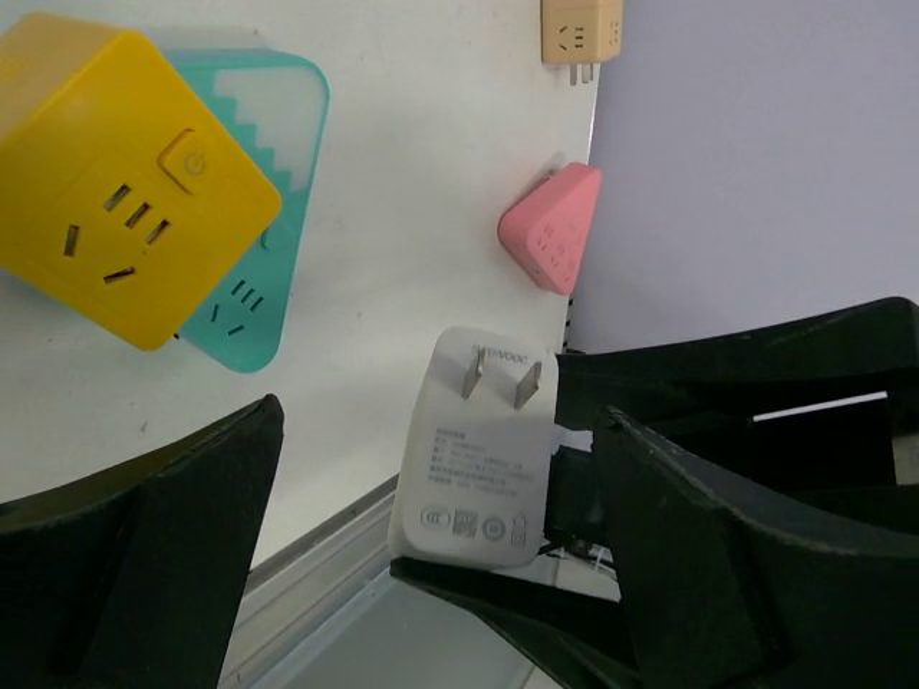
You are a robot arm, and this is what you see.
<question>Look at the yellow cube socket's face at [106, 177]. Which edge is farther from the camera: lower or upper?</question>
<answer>lower</answer>
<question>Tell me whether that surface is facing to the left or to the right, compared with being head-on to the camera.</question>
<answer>right</answer>
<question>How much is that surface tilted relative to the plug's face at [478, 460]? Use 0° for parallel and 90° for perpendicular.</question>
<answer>59°</answer>
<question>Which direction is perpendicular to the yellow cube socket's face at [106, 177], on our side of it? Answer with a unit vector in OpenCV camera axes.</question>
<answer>(0.75, 0.38, -0.54)</answer>
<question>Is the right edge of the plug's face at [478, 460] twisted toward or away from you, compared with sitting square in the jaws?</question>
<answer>away</answer>
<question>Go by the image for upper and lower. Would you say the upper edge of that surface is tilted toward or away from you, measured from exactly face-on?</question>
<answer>away</answer>
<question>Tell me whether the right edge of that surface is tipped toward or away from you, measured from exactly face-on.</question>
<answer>away</answer>
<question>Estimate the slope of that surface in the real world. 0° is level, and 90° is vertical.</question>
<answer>58°</answer>
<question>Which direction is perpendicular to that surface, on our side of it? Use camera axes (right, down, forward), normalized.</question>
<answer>(0.21, -0.35, -0.91)</answer>
